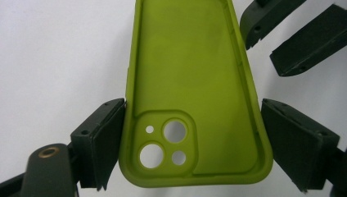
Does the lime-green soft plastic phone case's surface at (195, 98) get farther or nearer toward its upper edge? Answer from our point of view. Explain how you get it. Normal (right, down, forward): (0.01, -0.41, -0.91)
Result: farther
